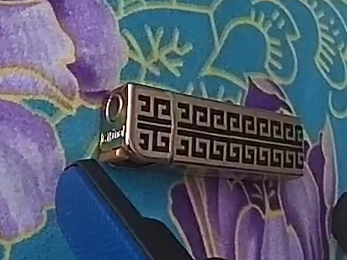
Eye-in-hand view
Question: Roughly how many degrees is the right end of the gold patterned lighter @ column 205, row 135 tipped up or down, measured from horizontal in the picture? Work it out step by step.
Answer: Ends: right column 307, row 148; left column 101, row 119
Result: down by 8°

